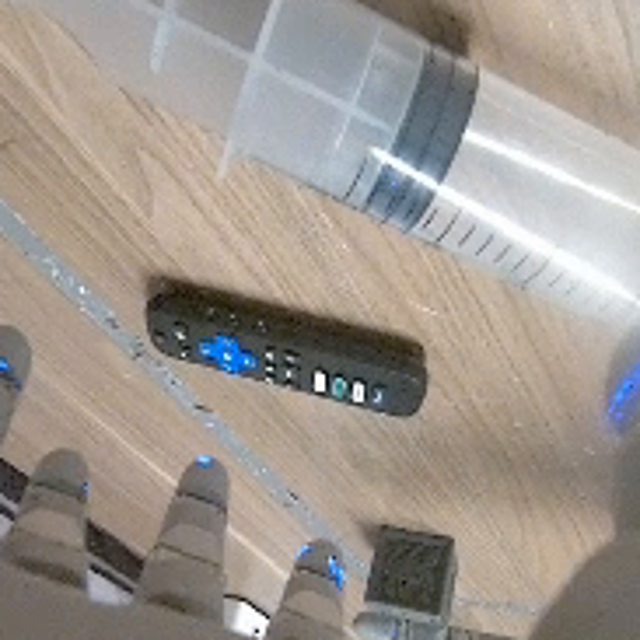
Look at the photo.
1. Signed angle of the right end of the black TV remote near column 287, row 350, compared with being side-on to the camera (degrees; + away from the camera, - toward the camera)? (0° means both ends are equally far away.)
-8
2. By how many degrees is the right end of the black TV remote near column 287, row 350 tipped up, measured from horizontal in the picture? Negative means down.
-15
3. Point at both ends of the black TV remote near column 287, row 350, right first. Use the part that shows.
column 426, row 387 and column 146, row 311
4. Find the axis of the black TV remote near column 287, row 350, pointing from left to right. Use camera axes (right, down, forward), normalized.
(0.97, 0.24, -0.11)
